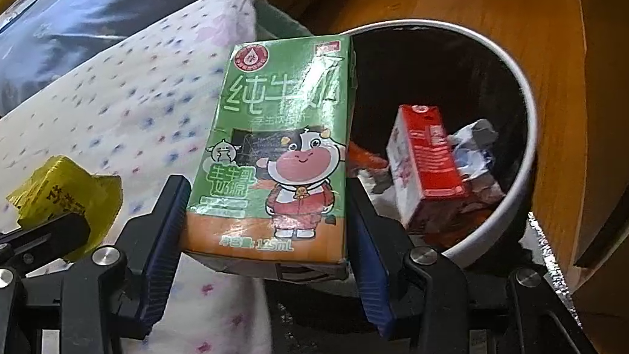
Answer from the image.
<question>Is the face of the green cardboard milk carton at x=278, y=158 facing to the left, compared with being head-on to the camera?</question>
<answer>Yes</answer>
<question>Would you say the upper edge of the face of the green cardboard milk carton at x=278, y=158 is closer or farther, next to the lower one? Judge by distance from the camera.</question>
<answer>Farther</answer>
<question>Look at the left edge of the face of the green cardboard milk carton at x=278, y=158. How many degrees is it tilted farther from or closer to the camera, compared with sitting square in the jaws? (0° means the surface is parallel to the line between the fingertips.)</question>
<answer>Farther from the camera by 15°</answer>
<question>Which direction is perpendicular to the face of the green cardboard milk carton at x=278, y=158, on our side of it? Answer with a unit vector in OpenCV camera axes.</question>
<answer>(-0.13, -0.38, -0.92)</answer>
